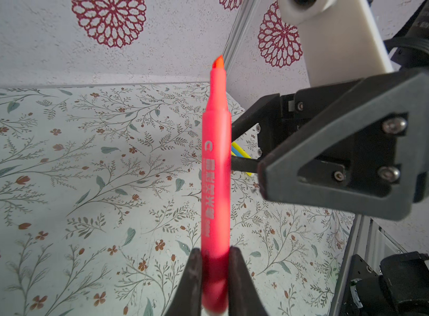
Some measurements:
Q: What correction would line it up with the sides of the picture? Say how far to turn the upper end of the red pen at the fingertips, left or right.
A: turn it 1° left
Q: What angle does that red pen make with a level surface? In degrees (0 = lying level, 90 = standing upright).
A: 41°
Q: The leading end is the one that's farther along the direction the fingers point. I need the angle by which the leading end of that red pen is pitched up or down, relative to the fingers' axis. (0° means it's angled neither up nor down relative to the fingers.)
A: 63° up
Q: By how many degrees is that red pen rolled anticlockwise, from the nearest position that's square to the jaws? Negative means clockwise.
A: -1
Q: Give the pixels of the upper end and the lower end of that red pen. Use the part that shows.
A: (218, 55) and (214, 313)
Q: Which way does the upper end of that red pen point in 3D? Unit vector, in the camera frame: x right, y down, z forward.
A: (0.01, -1.00, 0.01)
